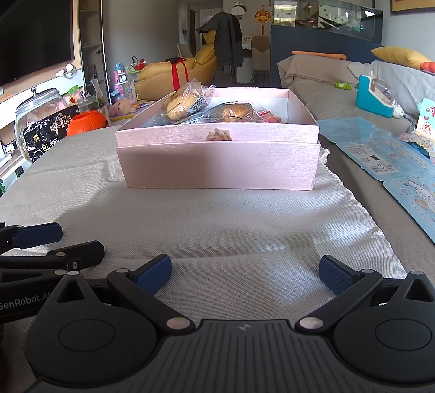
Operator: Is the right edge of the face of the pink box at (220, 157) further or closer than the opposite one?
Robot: Closer.
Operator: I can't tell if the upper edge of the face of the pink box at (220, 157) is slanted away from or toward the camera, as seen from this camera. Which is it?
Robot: Toward the camera.
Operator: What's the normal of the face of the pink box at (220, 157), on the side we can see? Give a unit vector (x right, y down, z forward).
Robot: [-0.14, 0.56, -0.82]
